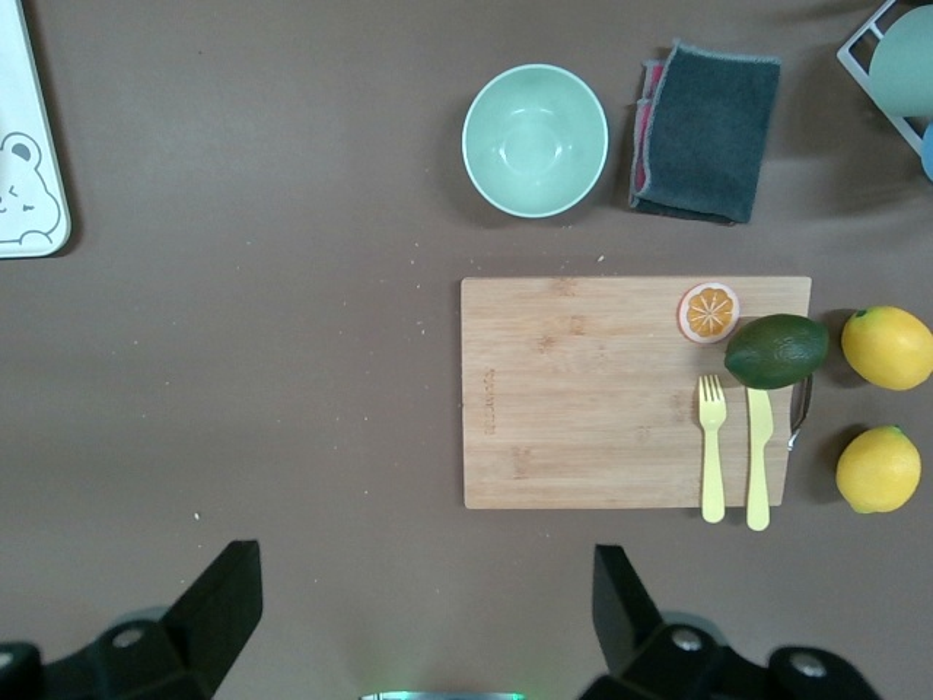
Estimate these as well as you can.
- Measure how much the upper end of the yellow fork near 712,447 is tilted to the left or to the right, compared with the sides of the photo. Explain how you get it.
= Ends: upper 711,375; lower 712,522
Result: 1 degree to the left.
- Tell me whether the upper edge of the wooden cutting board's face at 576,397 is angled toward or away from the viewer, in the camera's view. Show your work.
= Normal (right, down, forward): (-0.03, 0.23, -0.97)
Result: Toward the viewer.
